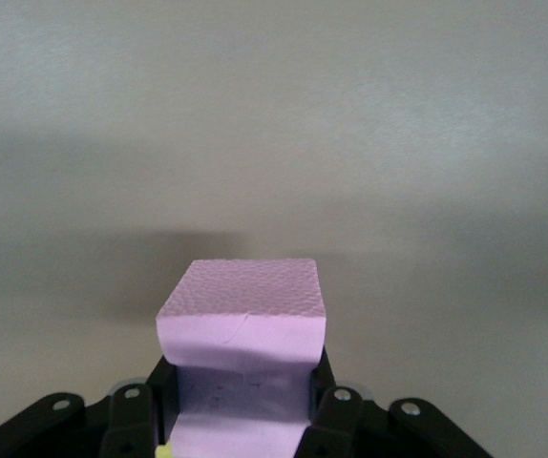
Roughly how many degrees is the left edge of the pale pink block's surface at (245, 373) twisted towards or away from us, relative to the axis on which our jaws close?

3° away

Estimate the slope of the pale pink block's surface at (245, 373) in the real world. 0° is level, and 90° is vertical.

7°

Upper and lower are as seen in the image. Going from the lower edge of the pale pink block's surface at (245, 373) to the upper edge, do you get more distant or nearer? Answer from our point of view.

nearer

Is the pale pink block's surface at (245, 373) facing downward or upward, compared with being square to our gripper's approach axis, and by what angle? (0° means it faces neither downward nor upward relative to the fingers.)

10° down

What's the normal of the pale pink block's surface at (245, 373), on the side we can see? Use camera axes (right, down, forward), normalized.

(-0.03, 0.24, -0.97)

